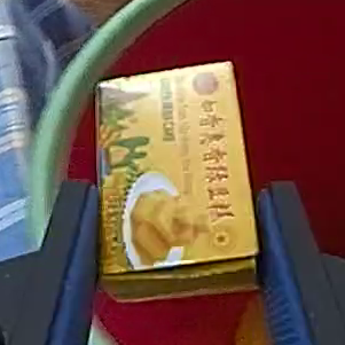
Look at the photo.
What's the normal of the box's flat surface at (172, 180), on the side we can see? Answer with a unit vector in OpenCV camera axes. (-0.18, -0.44, -0.88)
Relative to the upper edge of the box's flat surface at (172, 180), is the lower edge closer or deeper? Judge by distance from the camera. closer
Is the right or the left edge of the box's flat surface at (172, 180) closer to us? right
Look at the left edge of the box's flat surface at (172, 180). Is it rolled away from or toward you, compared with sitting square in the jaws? away
